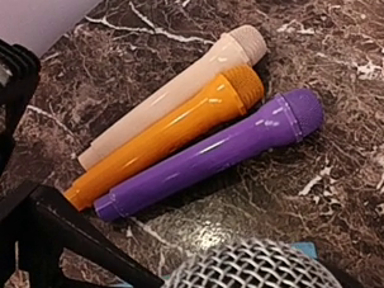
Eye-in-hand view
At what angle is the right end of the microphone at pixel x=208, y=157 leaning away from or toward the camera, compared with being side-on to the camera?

6° toward the camera

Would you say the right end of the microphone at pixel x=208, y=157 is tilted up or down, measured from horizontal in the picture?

Up

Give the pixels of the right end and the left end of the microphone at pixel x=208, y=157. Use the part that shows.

x=319, y=101 and x=96, y=213

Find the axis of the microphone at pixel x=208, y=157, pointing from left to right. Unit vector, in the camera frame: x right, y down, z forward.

[0.89, -0.45, -0.12]

